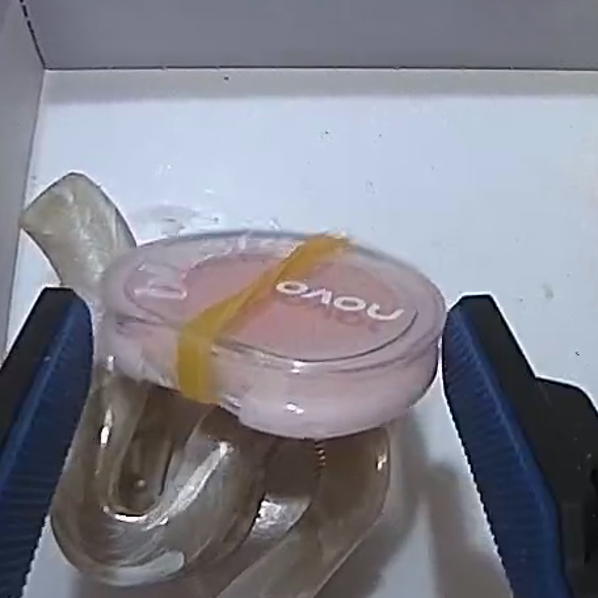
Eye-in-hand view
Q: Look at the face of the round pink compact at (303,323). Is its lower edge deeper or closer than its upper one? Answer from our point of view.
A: Closer.
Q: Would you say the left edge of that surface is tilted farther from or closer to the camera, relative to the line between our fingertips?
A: Closer.
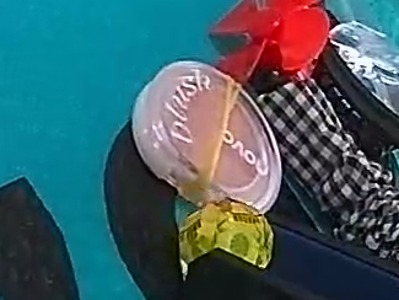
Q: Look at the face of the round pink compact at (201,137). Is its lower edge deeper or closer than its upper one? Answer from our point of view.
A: Closer.
